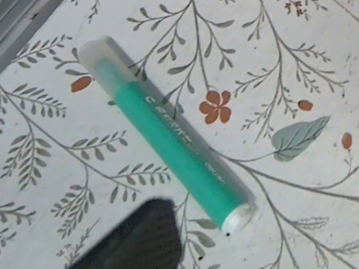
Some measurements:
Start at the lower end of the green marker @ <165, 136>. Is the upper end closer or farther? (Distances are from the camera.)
farther
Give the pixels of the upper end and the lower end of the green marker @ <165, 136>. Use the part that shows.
<86, 43> and <242, 227>
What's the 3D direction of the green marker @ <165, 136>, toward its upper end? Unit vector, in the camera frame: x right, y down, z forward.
(-0.59, -0.66, 0.46)
